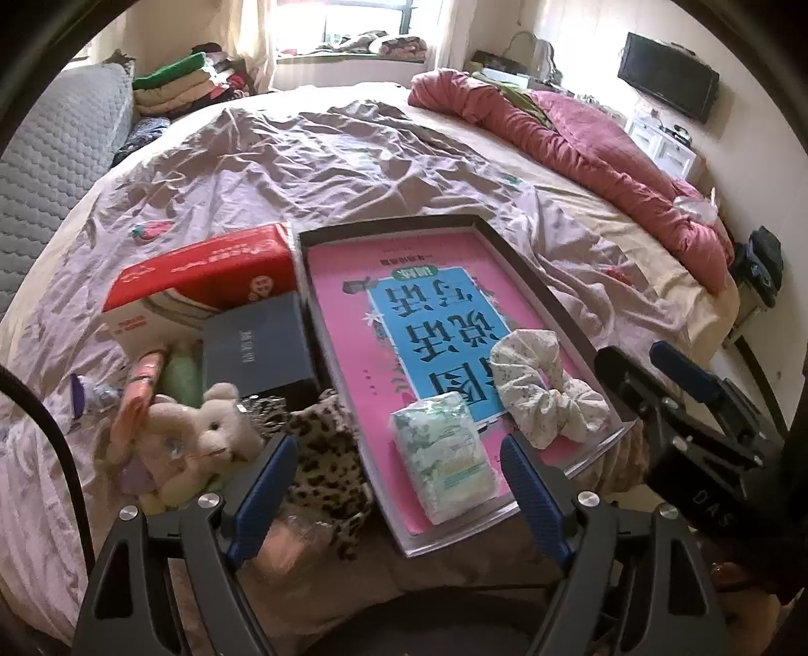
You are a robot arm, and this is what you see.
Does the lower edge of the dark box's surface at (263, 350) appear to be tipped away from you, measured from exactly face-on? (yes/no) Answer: No
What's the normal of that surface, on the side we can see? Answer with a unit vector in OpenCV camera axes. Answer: [0.07, -0.59, -0.81]
